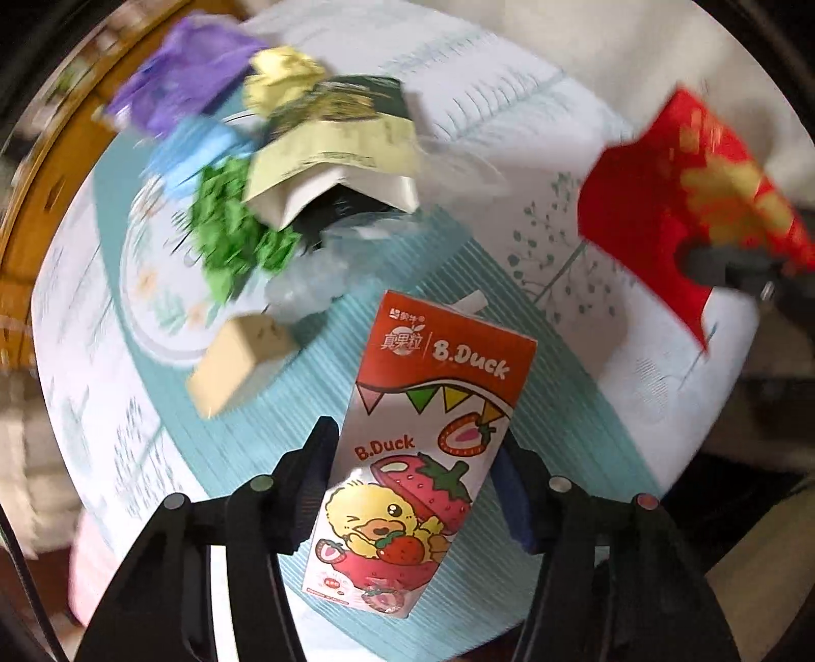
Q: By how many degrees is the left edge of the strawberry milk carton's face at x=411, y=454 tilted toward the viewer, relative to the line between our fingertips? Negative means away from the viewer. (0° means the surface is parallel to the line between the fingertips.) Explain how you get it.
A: Normal (right, down, forward): x=-0.02, y=0.04, z=-1.00
Line between the fingertips: x=1.00, y=0.01, z=0.02
Result: -2
